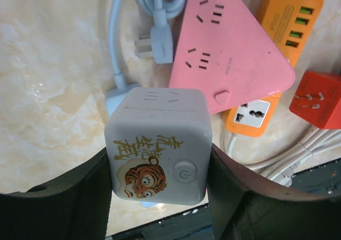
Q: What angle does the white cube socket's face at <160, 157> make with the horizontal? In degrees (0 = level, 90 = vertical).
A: 20 degrees.
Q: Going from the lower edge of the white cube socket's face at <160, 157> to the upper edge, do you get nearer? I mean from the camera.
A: Yes.
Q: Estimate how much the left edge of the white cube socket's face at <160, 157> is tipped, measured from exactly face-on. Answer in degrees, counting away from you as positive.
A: 7
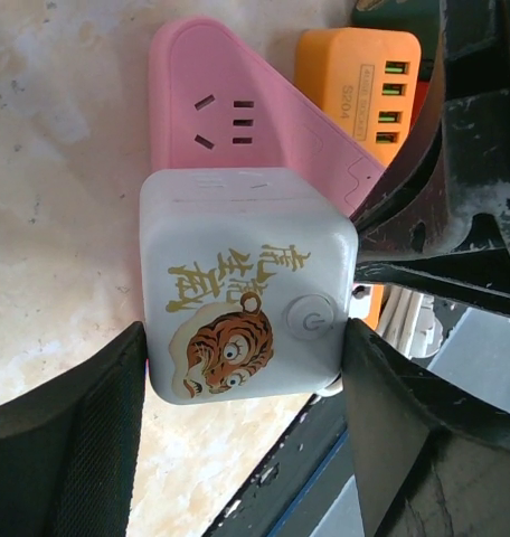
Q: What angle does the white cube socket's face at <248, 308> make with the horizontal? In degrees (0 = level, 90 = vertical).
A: 31 degrees.
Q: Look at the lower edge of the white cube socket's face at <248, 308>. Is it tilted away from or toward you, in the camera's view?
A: Away.
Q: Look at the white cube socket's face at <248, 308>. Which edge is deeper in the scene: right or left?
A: Right.
